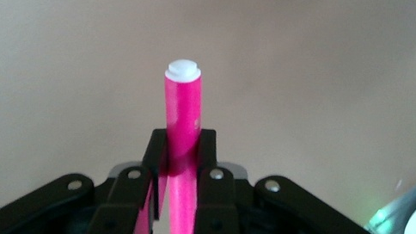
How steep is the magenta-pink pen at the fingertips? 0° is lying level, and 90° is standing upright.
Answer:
1°
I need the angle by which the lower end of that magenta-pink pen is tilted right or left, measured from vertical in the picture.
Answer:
left by 1°
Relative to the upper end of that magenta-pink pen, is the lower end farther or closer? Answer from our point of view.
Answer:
farther
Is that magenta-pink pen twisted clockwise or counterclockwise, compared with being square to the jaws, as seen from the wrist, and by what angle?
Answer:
clockwise by 3°
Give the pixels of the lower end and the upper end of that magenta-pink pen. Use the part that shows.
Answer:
182,233 and 184,59
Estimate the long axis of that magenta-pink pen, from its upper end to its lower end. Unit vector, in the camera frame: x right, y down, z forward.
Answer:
x=-0.03, y=0.84, z=0.53
